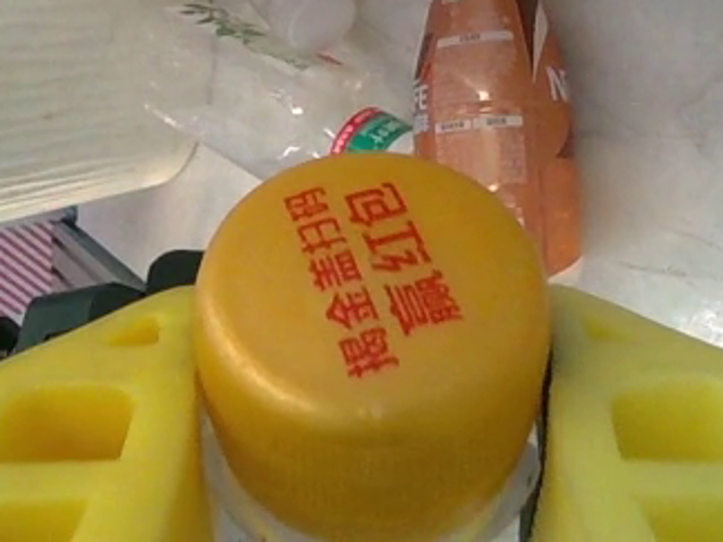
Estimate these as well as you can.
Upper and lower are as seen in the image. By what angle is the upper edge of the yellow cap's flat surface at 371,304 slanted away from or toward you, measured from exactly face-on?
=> 31° away
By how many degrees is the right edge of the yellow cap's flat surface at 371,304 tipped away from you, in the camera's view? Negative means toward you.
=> 0
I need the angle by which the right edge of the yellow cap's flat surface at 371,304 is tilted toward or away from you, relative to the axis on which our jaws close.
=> 0°
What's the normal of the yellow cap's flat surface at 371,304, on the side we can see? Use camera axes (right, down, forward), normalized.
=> (-0.01, -0.54, -0.84)
